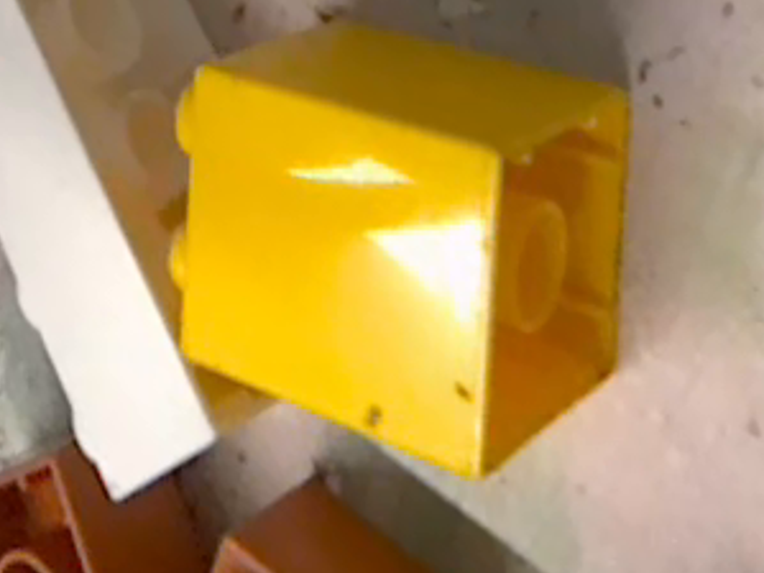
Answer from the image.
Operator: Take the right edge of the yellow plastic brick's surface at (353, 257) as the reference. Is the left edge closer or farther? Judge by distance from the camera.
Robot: Farther.
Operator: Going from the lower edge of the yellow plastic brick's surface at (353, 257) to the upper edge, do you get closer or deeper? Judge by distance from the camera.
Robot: Closer.
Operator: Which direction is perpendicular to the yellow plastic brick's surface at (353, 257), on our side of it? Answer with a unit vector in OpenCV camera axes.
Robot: [-0.52, 0.28, -0.80]
